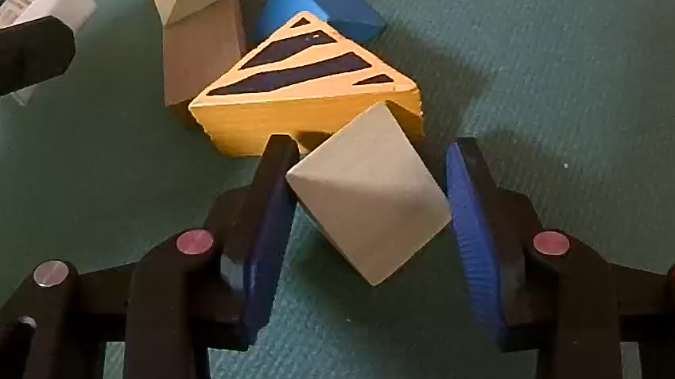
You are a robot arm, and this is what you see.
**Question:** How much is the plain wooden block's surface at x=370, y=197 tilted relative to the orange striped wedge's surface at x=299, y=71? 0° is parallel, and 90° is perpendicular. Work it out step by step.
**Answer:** Normal (right, down, forward): [0.25, 0.25, -0.94]
Other normal: [-0.18, -0.36, -0.92]
Result: 44 degrees.

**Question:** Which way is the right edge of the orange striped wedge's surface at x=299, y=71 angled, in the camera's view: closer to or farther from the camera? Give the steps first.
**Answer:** Normal (right, down, forward): [-0.18, -0.36, -0.92]
Result: Closer to the camera.

